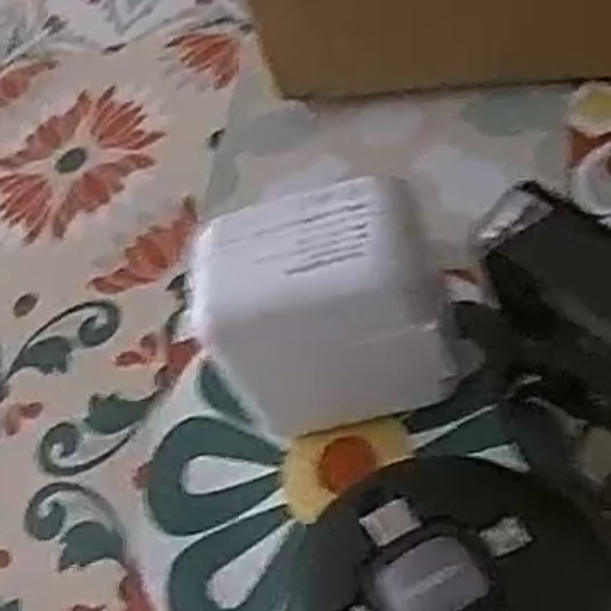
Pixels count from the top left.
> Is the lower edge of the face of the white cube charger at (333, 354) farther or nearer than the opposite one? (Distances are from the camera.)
farther
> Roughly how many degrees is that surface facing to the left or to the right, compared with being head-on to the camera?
1 degree right
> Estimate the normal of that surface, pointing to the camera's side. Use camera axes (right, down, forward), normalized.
(0.00, 0.75, -0.67)
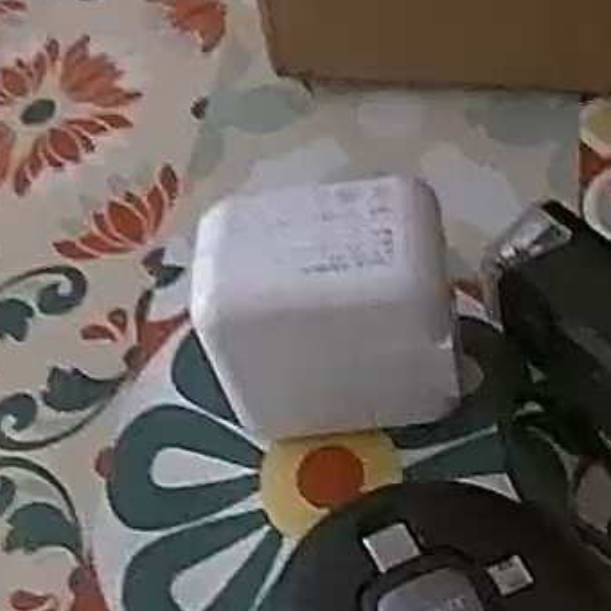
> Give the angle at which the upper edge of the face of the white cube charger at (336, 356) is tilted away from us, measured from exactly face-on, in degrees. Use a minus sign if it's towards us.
-52
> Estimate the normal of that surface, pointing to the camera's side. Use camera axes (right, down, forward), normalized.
(-0.02, 0.76, -0.65)
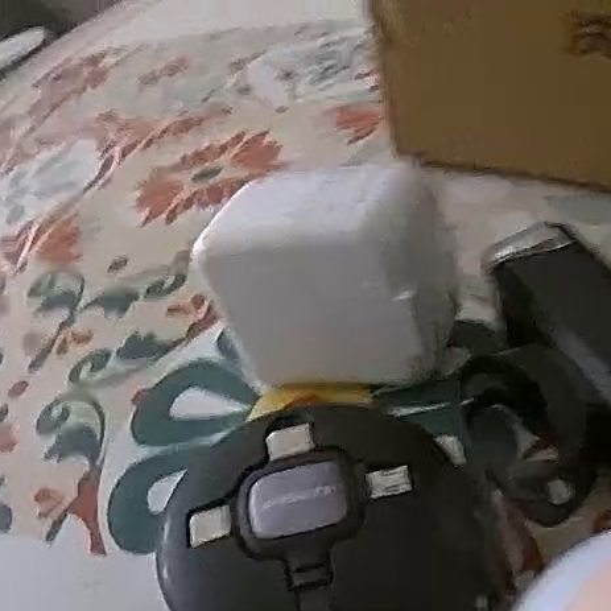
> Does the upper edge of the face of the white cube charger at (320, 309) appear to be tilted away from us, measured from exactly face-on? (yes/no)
no
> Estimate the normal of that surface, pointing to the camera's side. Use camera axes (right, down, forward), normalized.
(-0.33, 0.61, -0.72)
